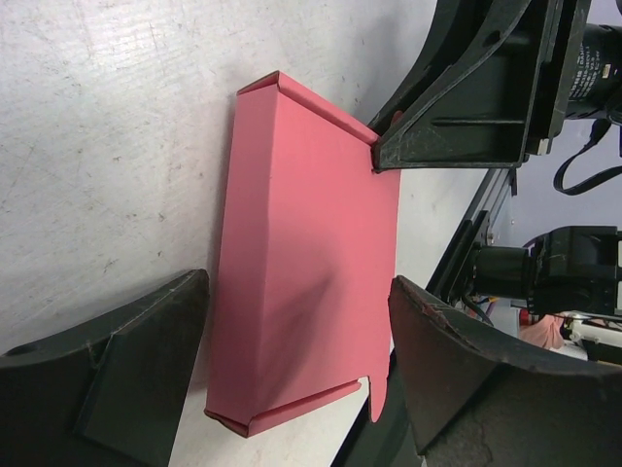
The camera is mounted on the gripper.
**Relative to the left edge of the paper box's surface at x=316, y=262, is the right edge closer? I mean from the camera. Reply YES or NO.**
NO

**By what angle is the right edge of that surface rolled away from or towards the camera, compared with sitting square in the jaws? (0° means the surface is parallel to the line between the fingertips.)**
53° away

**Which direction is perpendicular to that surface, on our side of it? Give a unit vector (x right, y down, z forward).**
[0.79, 0.01, -0.61]

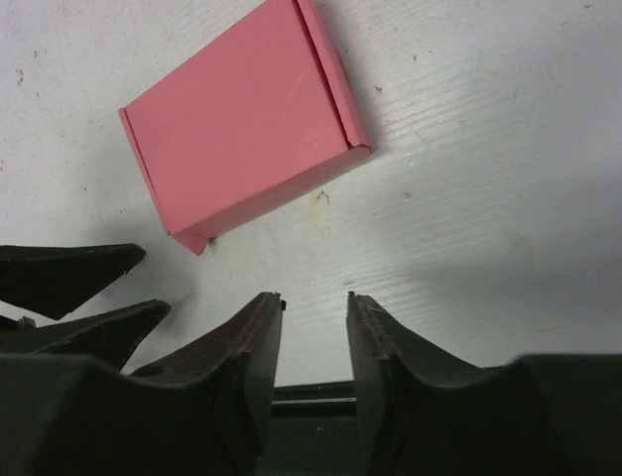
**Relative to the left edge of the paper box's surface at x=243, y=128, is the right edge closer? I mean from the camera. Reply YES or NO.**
YES

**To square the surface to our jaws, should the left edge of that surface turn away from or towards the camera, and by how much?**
turn it 25° towards the camera

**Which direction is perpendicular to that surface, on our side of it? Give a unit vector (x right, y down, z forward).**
[-0.43, 0.15, -0.89]

